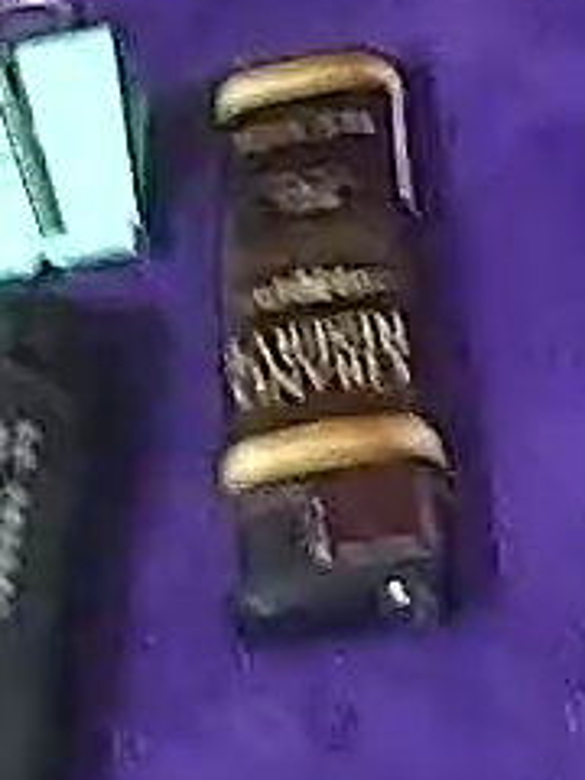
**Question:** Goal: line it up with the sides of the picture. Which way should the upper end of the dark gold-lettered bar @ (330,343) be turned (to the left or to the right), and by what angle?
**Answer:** turn it 6° to the right

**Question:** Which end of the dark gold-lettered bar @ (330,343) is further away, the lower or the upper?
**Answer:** the upper end

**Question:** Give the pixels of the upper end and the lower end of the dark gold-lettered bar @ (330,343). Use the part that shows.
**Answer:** (306,54) and (362,632)

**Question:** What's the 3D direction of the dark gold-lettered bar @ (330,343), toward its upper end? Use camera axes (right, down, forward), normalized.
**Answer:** [-0.08, -0.77, 0.64]

